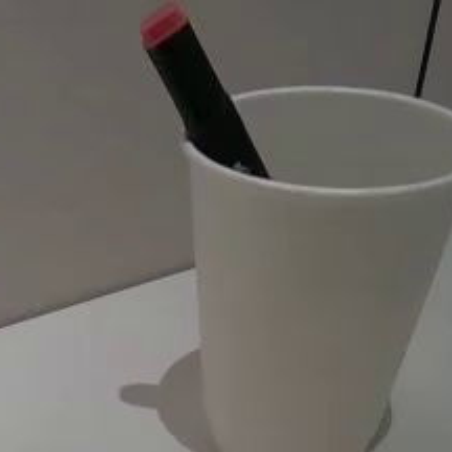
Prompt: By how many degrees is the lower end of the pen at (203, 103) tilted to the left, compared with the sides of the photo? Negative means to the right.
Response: -31

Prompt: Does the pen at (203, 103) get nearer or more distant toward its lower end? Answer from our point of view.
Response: more distant

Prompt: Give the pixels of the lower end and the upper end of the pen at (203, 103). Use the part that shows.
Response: (254, 185) and (150, 16)

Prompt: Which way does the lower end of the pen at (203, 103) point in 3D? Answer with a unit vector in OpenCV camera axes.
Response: (0.52, 0.75, 0.41)

